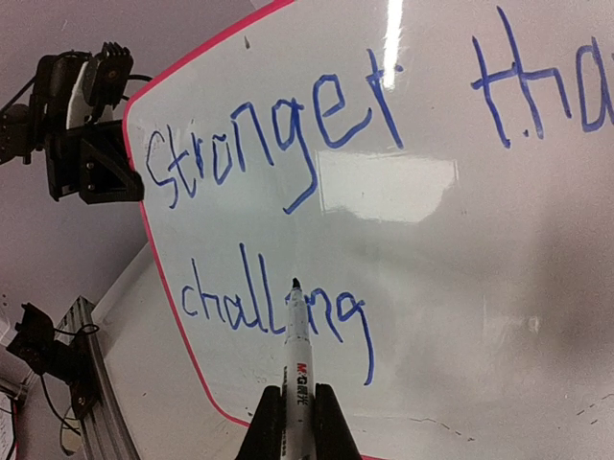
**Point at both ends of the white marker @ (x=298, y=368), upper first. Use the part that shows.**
(x=298, y=278) and (x=298, y=459)

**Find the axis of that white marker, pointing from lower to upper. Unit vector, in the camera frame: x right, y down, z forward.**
(-0.03, -0.41, 0.91)

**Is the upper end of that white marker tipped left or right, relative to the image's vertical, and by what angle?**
0 deg

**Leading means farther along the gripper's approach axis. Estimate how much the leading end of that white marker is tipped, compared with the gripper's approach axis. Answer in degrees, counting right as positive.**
0

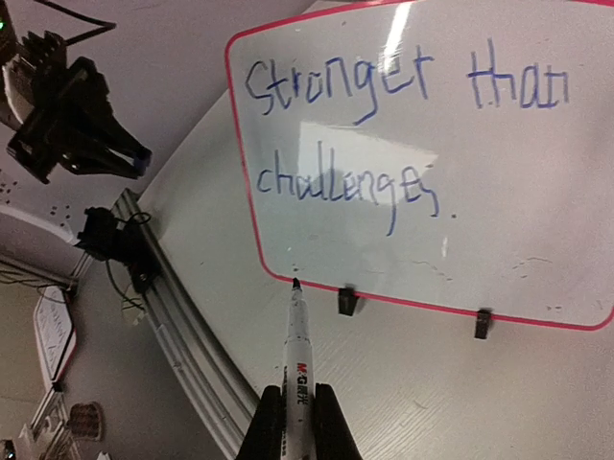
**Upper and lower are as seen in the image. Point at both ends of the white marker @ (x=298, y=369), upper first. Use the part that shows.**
(x=298, y=279) and (x=299, y=459)

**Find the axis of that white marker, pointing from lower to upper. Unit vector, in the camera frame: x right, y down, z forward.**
(-0.03, -0.51, 0.86)

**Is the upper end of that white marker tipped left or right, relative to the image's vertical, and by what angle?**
0 deg

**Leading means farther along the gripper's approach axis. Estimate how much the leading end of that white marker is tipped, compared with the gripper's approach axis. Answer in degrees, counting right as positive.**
0

